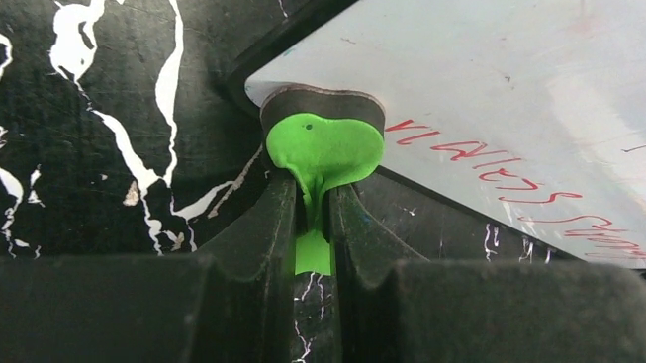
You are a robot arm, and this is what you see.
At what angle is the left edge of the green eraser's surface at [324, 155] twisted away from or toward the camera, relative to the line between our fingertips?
0°
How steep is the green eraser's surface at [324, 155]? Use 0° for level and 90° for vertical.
34°
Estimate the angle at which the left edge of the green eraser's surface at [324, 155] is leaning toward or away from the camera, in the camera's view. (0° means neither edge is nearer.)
Toward by 1°
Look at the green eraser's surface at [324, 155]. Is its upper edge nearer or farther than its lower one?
Nearer
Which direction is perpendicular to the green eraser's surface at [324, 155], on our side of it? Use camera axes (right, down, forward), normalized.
(0.01, 0.58, -0.81)
